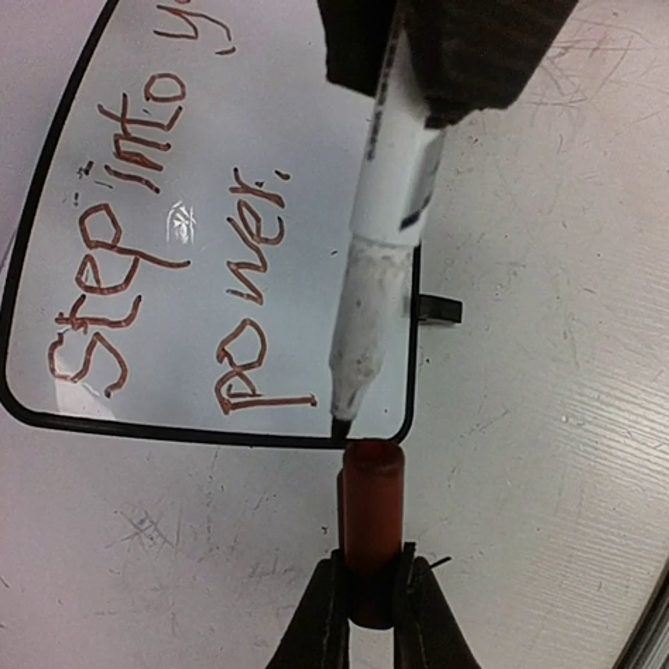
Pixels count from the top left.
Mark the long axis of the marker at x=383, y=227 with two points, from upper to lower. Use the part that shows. x=422, y=14 and x=346, y=440
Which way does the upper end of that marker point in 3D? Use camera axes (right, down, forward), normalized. [0.13, -0.88, -0.46]
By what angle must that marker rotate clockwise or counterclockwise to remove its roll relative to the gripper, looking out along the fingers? Turn it 10 deg counterclockwise.
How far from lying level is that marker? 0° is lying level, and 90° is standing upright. 34 deg.
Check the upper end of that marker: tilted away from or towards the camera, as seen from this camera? Towards.
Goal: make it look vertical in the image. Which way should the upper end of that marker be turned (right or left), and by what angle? Turn it 10 deg left.
